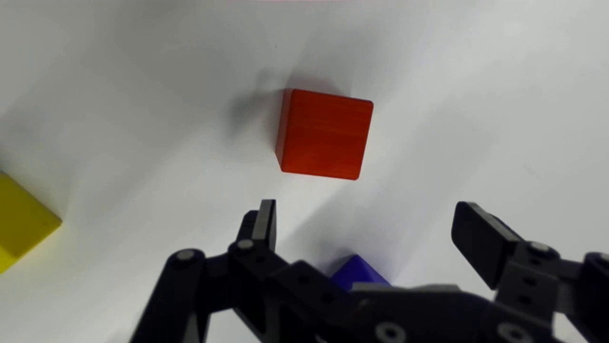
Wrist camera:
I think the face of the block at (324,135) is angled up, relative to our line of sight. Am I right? no
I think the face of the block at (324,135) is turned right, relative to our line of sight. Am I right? yes
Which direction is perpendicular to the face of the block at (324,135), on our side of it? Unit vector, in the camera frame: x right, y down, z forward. (0.15, 0.31, -0.94)
